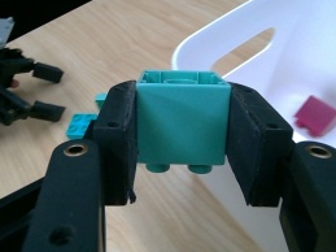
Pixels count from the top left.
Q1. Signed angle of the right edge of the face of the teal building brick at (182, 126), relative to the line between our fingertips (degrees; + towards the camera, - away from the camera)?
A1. 3

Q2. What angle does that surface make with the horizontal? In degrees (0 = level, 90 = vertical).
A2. 59 degrees

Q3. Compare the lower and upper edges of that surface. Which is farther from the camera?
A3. Lower

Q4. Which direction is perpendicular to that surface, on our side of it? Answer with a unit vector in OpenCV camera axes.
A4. (-0.01, 0.37, -0.93)

